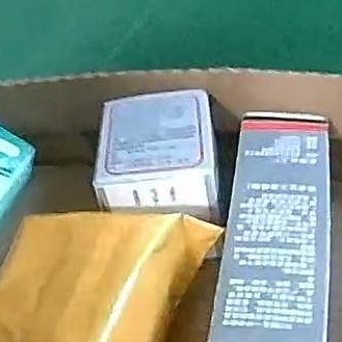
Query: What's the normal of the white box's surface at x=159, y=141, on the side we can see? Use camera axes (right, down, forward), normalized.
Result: (-0.17, -0.75, -0.63)
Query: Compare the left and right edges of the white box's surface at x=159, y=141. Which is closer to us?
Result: Right.
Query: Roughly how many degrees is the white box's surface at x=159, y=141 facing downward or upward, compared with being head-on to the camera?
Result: 53 deg up.
